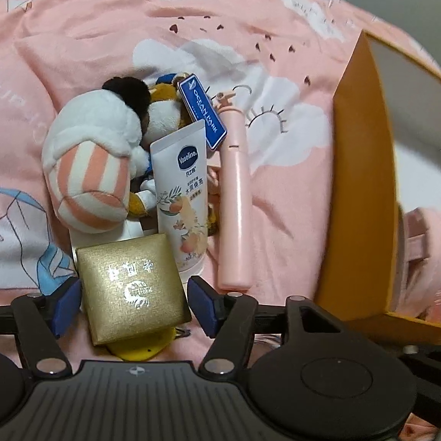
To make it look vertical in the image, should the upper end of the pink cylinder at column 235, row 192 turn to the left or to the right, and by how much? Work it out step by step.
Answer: Ends: upper column 230, row 91; lower column 233, row 292
Result: turn it 1° right
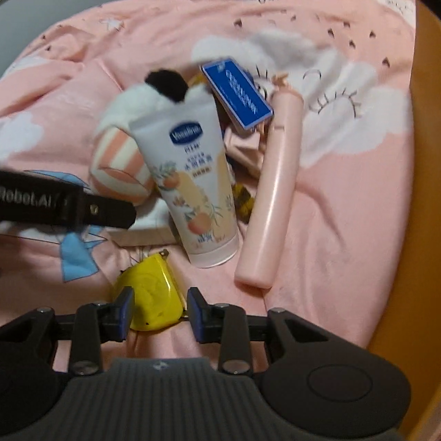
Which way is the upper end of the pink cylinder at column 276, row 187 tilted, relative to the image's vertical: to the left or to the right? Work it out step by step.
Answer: Ends: upper column 290, row 88; lower column 251, row 285
Result: right
